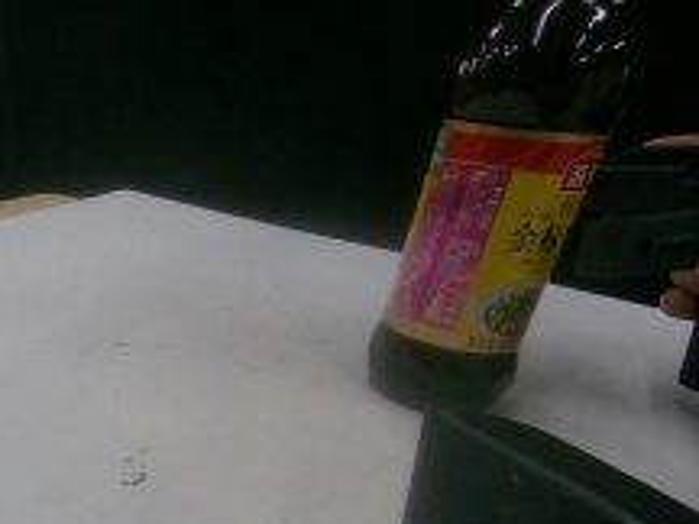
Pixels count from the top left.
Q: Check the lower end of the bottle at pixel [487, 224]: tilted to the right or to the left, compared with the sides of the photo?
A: To the left.
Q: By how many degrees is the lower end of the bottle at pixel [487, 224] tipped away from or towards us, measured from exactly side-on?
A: Away from us by 13°.
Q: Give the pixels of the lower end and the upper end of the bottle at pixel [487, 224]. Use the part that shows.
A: [420, 408] and [570, 1]
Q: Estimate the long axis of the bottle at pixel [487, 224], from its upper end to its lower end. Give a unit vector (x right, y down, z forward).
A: x=-0.21, y=0.94, z=0.28
